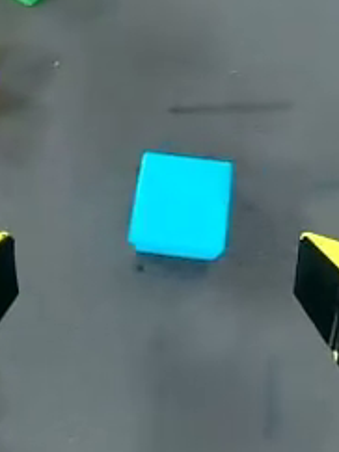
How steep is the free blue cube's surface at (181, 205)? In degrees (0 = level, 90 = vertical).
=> 1°
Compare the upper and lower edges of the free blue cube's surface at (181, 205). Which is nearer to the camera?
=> lower
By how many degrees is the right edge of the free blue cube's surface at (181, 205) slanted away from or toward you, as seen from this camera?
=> away by 3°
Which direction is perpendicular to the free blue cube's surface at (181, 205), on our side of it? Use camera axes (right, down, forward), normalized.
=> [0.02, -0.16, -0.99]
